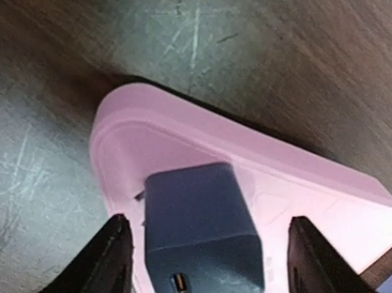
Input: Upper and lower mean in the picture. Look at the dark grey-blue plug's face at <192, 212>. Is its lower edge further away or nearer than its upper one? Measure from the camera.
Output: nearer
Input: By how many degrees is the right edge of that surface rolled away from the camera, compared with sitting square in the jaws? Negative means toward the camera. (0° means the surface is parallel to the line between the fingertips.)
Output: -6
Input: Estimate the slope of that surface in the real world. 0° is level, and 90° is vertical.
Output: 89°
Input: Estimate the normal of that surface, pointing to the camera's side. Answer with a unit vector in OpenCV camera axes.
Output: x=-0.12, y=-0.86, z=-0.50
